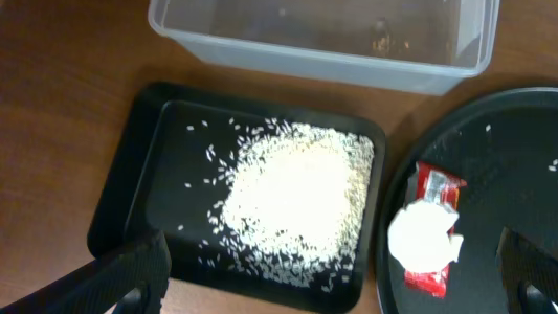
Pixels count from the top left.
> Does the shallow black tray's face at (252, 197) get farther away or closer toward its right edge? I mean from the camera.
Closer
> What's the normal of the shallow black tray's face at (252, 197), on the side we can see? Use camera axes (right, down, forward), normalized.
[-0.20, -0.13, -0.97]
